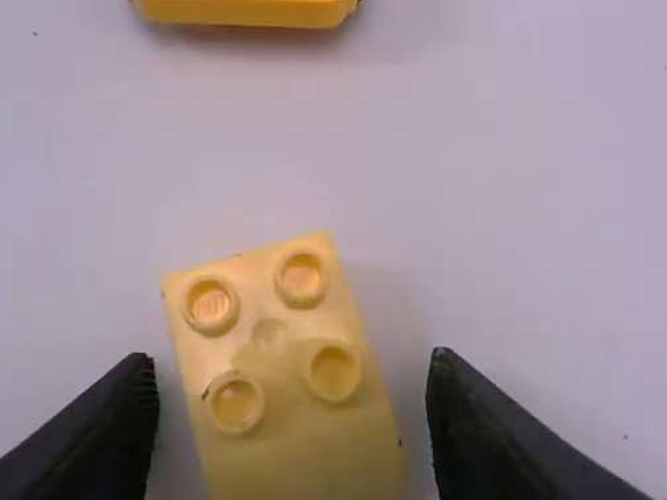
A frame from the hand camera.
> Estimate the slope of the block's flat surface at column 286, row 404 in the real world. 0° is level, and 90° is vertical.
3 degrees
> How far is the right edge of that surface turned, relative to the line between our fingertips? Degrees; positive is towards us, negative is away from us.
-3
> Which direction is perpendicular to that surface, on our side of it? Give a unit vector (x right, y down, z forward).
(0.12, -0.22, -0.97)
